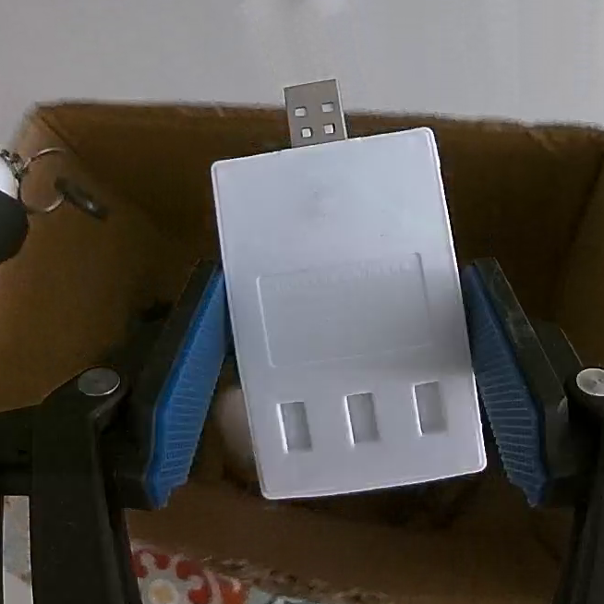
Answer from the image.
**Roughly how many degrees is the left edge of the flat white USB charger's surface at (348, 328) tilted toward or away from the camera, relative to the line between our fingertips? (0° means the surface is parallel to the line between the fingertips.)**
away by 4°

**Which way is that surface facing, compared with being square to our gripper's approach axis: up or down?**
up

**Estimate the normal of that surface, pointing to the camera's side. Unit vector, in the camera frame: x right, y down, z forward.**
x=-0.14, y=0.06, z=-0.99

